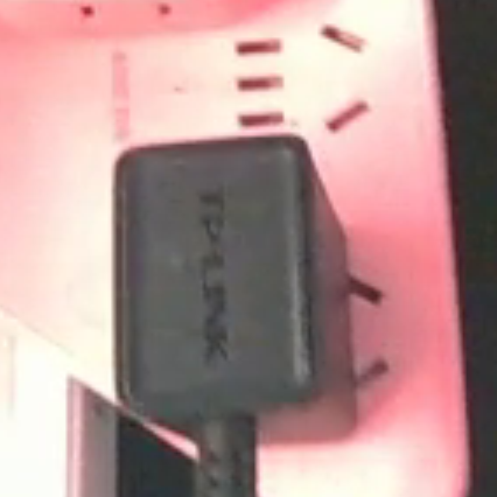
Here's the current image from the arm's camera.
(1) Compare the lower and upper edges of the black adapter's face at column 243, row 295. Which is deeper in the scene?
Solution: the upper edge
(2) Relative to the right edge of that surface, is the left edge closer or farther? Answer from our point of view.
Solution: farther
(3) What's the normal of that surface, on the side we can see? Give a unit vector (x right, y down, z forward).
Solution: [-0.16, -0.21, -0.96]
